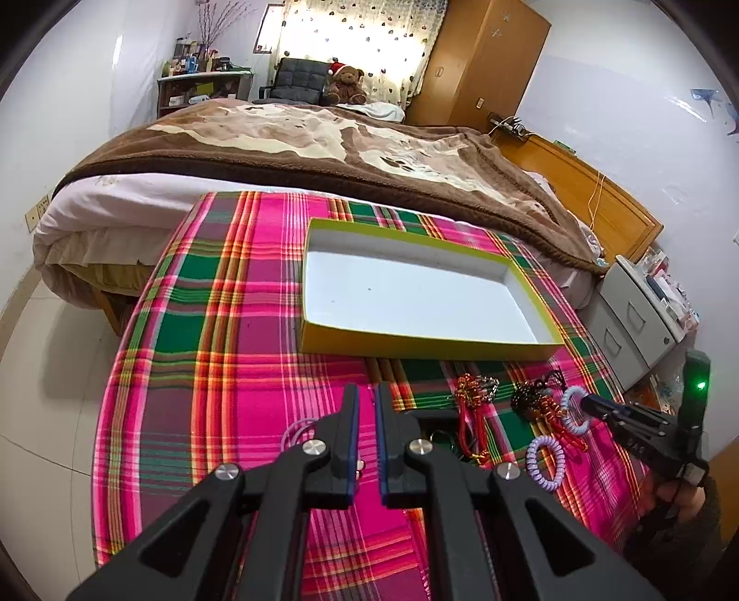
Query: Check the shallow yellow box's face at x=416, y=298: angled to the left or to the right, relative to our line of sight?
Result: To the right.
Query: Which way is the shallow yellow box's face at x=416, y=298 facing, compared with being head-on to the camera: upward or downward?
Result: Upward.
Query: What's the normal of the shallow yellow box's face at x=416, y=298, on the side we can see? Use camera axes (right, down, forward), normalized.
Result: (0.28, -0.68, -0.67)
